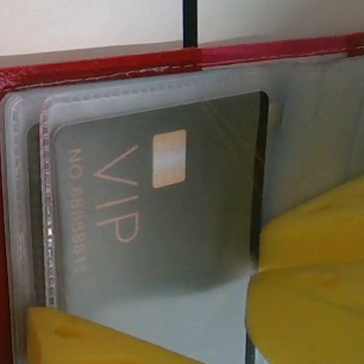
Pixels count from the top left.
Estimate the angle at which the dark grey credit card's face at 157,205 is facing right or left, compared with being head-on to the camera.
right by 43°
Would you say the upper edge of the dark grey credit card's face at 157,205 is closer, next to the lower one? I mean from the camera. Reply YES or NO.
YES
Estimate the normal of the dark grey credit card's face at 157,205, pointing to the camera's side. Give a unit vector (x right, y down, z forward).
(0.69, 0.23, -0.69)
